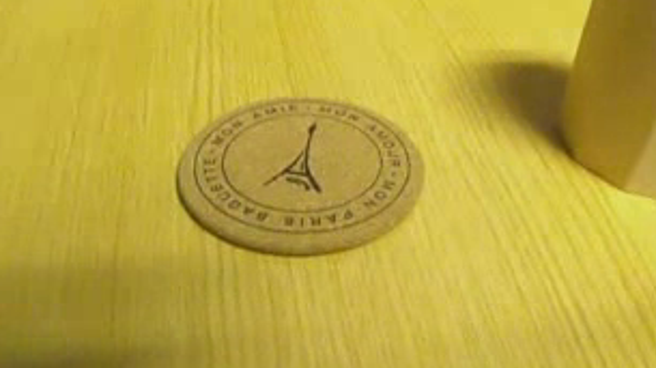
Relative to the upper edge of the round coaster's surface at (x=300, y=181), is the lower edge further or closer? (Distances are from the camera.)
Closer.
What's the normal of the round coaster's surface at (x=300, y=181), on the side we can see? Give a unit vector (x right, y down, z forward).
x=0.01, y=-0.74, z=-0.67
